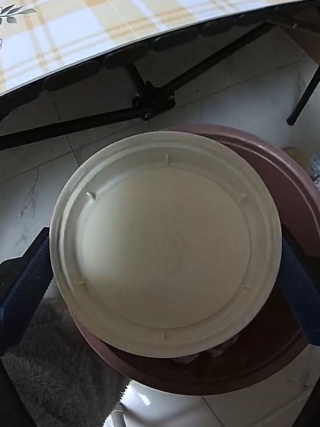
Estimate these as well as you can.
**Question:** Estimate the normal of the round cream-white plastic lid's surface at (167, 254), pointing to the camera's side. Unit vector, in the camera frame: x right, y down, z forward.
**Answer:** (-0.06, -0.18, -0.98)

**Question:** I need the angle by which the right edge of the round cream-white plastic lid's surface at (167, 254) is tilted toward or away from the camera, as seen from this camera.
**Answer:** 2° toward the camera

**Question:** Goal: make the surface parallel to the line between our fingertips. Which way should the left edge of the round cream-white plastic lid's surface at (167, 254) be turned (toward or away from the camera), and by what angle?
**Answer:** Turn it 4° toward the camera

